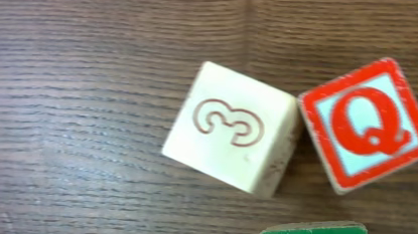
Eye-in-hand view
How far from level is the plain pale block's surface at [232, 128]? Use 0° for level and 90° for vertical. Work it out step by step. Normal (right, down, forward): [-0.34, -0.23, -0.91]
Up: [-0.34, -0.25, -0.91]
Result: 1 degree
